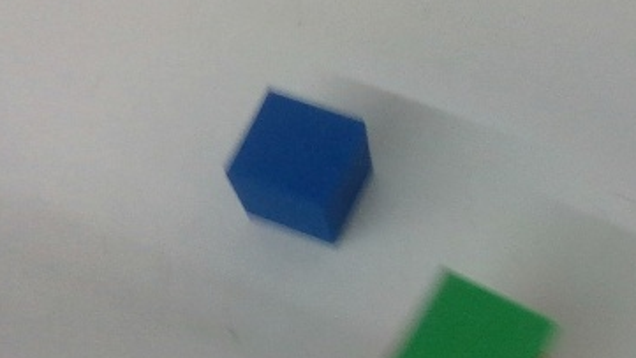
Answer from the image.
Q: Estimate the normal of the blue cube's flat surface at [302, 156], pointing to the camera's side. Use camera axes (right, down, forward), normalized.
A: (-0.08, -0.47, -0.88)
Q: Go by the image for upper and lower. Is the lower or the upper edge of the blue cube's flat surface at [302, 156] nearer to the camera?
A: lower
